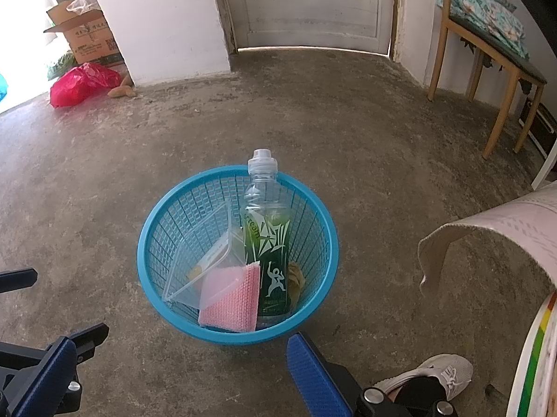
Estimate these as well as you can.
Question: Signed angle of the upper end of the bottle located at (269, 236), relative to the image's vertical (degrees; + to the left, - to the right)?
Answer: 6

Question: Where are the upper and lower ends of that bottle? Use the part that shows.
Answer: (257, 149) and (275, 324)

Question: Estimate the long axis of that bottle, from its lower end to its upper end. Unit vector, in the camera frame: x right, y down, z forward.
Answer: x=-0.12, y=-0.98, z=0.15

